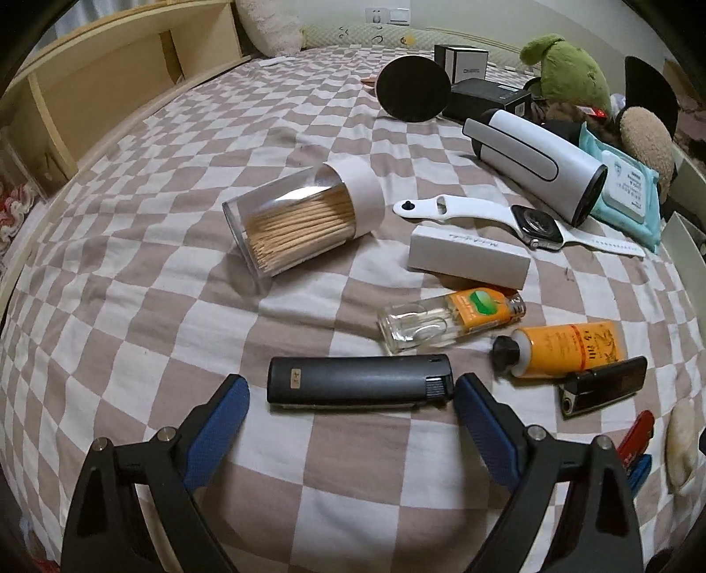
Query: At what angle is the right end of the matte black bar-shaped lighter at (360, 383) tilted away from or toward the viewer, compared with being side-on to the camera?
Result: away by 3°
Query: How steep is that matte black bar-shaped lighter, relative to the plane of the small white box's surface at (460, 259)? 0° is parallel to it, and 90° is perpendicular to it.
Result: 24°
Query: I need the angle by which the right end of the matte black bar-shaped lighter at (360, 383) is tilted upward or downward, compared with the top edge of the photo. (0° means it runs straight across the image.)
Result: up by 2°
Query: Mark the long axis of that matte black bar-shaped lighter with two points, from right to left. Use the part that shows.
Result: (452, 376) and (267, 383)
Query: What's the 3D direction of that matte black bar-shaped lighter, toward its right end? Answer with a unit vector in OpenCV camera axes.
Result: x=1.00, y=-0.02, z=0.03
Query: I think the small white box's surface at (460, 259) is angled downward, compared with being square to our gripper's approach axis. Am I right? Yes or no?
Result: yes
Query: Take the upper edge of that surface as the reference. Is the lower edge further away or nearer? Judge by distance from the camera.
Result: further away
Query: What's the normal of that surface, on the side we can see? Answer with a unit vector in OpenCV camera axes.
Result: x=-0.37, y=0.36, z=-0.86
